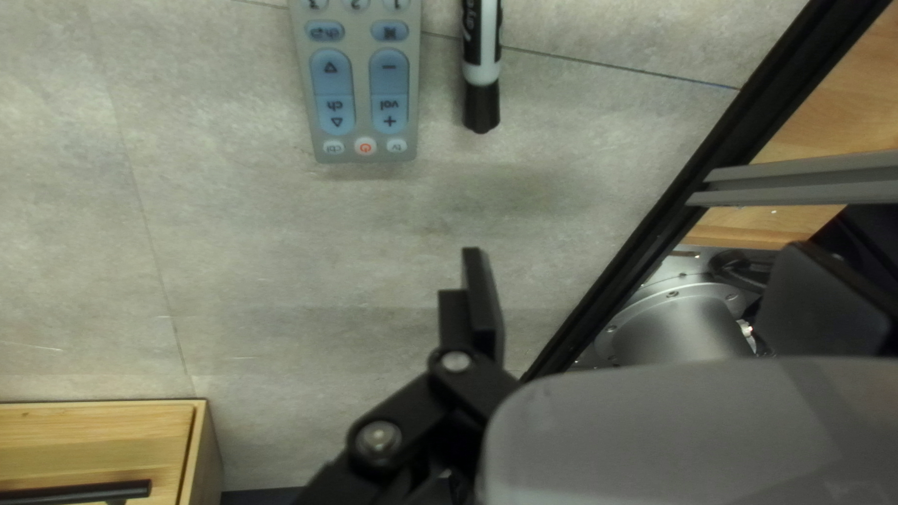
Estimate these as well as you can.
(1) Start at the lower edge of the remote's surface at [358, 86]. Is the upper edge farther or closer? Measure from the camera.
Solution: closer
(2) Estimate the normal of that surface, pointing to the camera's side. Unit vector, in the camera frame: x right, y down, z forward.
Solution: x=0.11, y=0.80, z=-0.59
